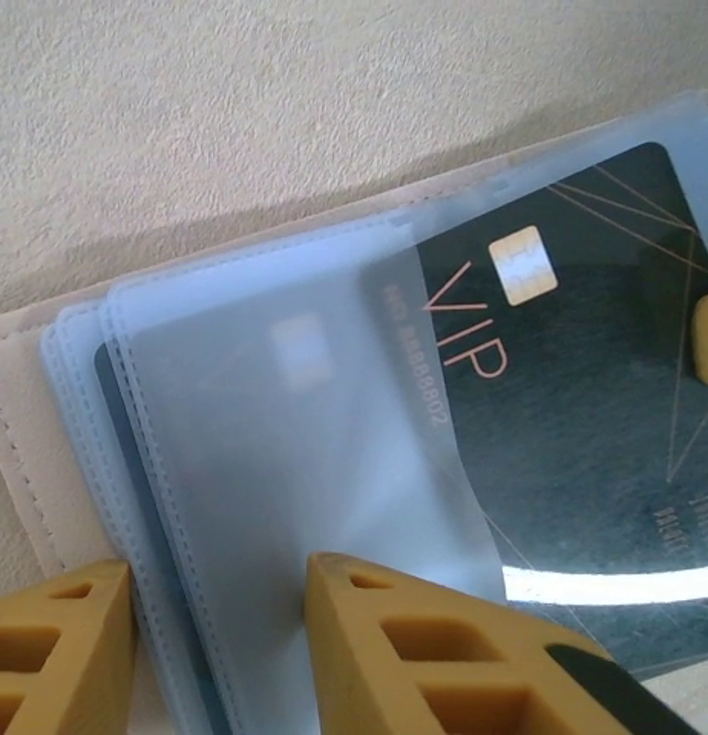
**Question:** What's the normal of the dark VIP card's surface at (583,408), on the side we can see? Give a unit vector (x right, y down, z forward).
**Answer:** [0.25, 0.10, -0.96]

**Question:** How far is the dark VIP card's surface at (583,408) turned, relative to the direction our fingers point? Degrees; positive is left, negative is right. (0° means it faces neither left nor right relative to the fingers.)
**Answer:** -2

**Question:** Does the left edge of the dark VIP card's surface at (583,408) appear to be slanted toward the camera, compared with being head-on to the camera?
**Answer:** yes

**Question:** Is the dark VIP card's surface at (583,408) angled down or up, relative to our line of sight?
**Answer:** down

